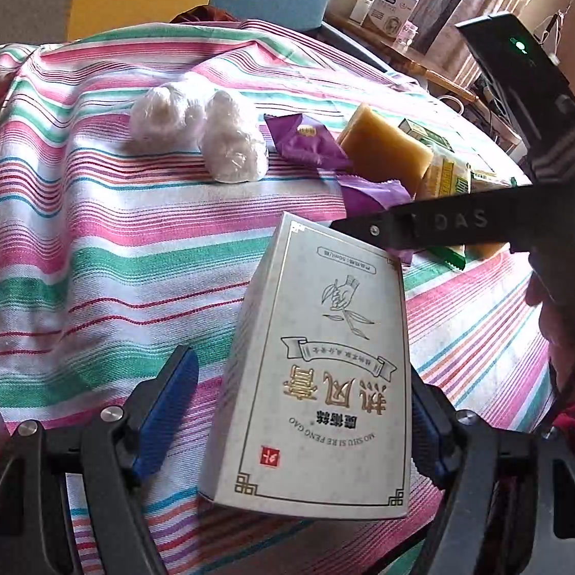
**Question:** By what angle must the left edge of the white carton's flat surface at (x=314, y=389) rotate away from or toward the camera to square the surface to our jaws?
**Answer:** Turn it 15 degrees away from the camera.

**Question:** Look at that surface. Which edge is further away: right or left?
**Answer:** Right.

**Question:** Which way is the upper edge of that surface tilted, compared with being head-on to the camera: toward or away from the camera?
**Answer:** Away.

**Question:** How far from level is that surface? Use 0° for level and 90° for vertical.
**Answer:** 5 degrees.

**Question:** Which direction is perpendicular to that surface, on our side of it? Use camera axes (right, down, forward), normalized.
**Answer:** [0.27, -0.47, -0.84]

